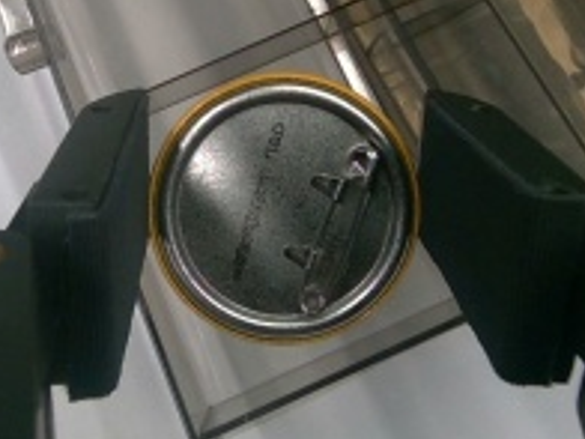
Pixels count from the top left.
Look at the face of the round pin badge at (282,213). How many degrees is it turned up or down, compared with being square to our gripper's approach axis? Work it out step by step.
Normal (right, down, forward): (0.02, 0.10, -0.99)
Fingers: (-0.09, -0.48, 0.87)
Result: 23° up
